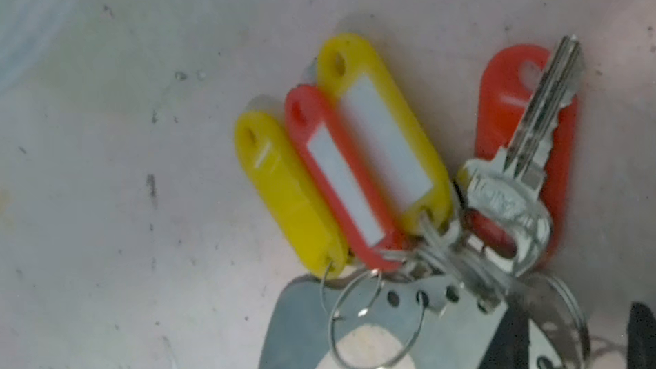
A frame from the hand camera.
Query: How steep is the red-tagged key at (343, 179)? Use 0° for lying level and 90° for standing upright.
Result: 1°
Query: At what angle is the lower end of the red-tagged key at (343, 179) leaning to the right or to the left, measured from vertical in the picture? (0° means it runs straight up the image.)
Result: Right by 29°
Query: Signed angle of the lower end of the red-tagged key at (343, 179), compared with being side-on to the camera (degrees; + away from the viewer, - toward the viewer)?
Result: -5
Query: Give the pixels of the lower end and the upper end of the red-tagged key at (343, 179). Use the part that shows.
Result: (393, 270) and (293, 88)
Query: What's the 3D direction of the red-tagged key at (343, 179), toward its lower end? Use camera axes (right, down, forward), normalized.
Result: (0.50, 0.86, -0.10)
